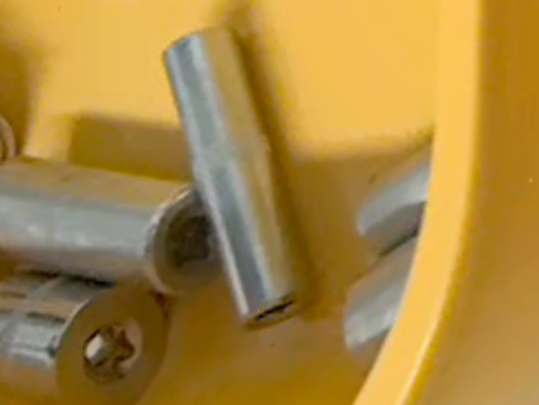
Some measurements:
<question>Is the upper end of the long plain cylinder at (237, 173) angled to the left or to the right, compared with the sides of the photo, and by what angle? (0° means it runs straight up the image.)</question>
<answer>Left by 14°.</answer>
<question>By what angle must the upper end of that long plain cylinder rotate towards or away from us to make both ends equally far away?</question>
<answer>Turn it towards us by 20°.</answer>
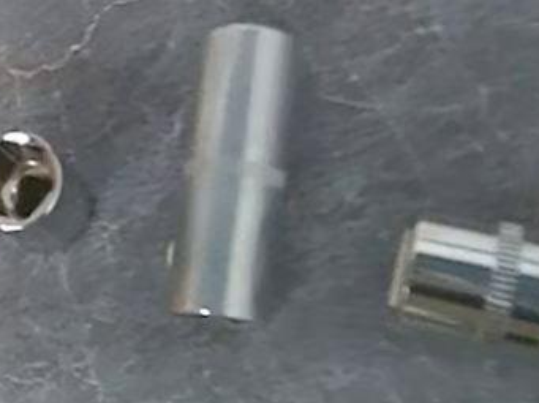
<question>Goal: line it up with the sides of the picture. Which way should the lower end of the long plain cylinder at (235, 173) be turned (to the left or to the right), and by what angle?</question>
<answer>Turn it right by 8°.</answer>
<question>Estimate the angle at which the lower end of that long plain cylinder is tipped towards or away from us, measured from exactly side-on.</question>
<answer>Towards by 9°.</answer>
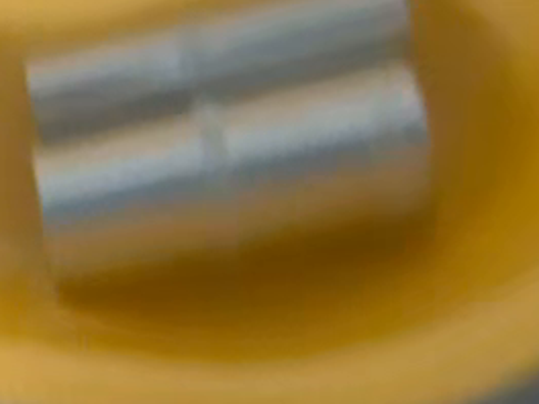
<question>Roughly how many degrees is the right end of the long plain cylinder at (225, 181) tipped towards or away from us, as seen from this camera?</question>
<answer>Away by 3°.</answer>
